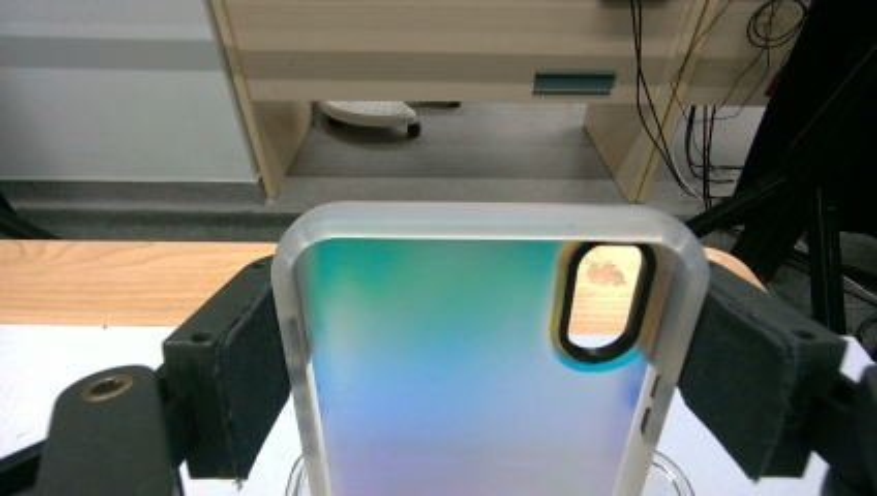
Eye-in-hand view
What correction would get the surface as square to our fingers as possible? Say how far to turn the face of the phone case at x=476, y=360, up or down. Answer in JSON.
{"turn": "up", "degrees": 5}
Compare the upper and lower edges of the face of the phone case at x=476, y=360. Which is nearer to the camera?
upper
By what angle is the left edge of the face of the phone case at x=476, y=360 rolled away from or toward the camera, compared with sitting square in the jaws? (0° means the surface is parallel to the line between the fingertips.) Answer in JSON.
{"direction": "toward", "degrees": 2}
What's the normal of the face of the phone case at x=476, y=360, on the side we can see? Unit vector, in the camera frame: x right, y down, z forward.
x=0.04, y=0.39, z=-0.92
